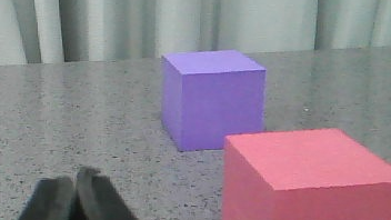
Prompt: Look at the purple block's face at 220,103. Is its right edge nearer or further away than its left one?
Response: Further away

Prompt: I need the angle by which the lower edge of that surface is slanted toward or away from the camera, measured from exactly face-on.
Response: Away by 20 degrees

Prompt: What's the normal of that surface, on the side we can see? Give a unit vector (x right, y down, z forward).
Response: [0.28, 0.34, -0.90]

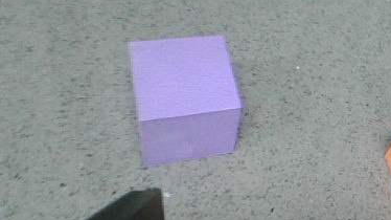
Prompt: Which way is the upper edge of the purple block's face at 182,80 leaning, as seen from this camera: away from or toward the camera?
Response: Away

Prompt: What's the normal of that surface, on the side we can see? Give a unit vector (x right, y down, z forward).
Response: [0.01, -0.55, -0.83]

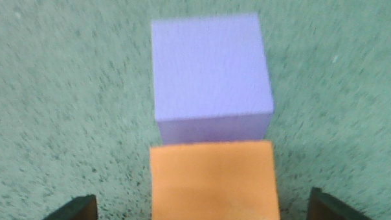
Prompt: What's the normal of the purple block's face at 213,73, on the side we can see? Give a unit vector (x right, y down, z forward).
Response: [-0.04, -0.43, -0.90]

